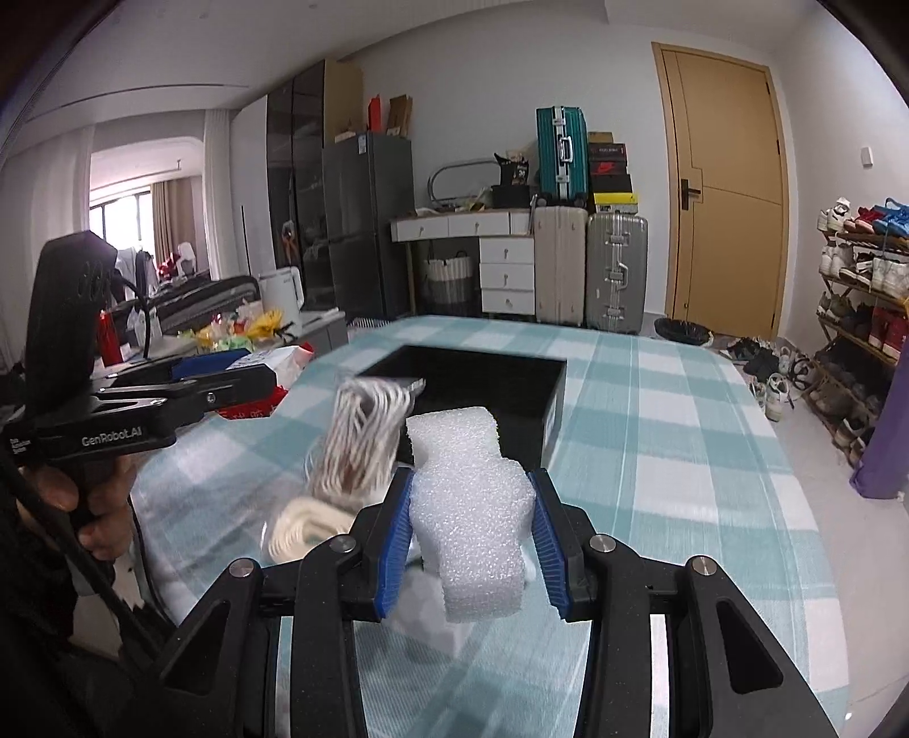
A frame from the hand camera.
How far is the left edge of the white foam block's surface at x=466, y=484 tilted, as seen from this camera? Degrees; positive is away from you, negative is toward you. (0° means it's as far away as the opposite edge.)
2

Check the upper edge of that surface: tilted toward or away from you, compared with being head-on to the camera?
Away.

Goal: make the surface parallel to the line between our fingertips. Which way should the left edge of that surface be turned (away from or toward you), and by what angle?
Turn it 1° toward me.

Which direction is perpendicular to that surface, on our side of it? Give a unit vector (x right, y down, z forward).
[-0.04, -0.86, -0.50]

